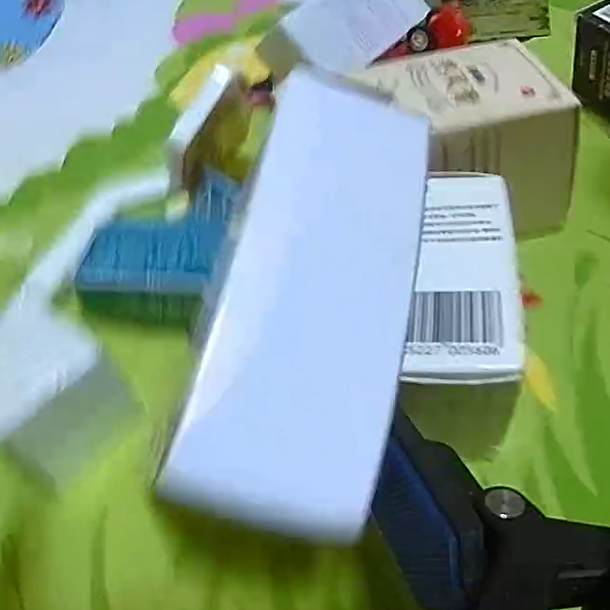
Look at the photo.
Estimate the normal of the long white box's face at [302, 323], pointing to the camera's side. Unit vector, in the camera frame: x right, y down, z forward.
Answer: x=0.25, y=-0.28, z=-0.92
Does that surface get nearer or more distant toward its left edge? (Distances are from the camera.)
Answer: nearer
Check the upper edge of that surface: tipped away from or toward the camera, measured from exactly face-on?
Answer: away
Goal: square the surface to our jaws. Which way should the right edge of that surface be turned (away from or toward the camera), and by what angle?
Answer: turn it 1° away from the camera
